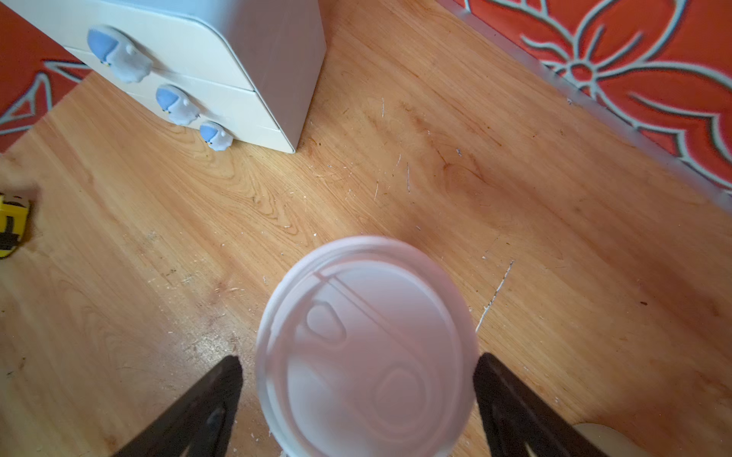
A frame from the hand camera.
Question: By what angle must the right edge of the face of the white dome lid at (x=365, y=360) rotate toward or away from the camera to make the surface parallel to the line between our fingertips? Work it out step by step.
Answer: Normal (right, down, forward): (0.03, -0.13, -0.99)
Line between the fingertips: (1.00, 0.01, 0.02)
Result: 0 degrees

